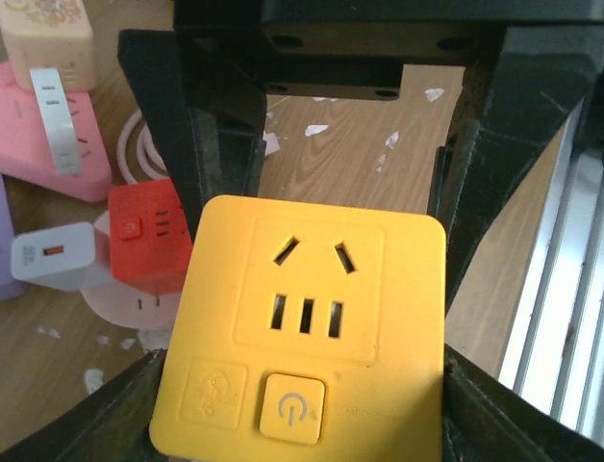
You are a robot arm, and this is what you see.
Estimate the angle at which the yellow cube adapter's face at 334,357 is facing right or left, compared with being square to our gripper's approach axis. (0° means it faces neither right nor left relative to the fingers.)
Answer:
left by 8°
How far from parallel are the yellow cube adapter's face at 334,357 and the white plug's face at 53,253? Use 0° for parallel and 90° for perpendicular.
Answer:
7°
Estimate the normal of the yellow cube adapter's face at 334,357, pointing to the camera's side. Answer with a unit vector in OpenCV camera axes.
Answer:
(-0.09, -0.34, -0.93)
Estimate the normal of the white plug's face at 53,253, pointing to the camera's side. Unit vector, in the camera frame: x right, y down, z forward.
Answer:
(0.02, -0.30, -0.95)
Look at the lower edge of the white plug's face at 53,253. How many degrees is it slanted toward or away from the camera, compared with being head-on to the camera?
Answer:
toward the camera by 17°
